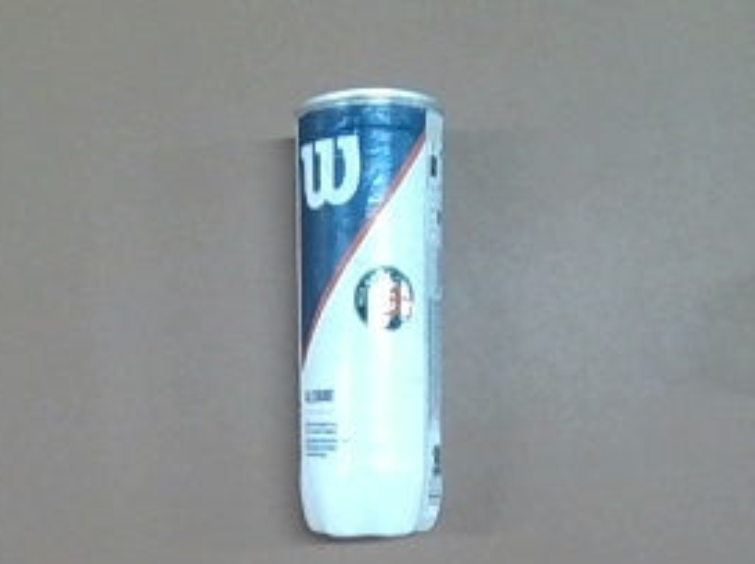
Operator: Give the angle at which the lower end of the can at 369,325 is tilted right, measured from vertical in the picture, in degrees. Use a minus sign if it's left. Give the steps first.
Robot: Ends: lower 373,535; upper 364,90
Result: 1
